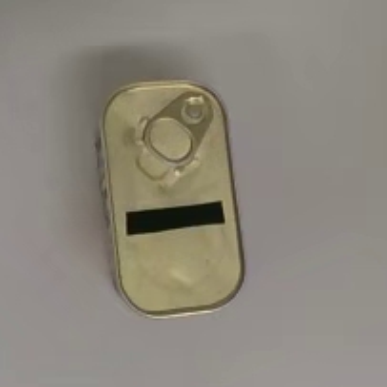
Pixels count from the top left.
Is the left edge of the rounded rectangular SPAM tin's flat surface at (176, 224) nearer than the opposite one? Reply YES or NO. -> YES
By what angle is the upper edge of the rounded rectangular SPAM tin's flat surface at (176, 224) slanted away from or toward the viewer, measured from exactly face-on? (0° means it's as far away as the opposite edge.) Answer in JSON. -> {"direction": "away", "degrees": 5}
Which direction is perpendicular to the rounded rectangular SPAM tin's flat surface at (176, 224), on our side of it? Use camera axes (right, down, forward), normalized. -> [0.19, -0.13, -0.97]
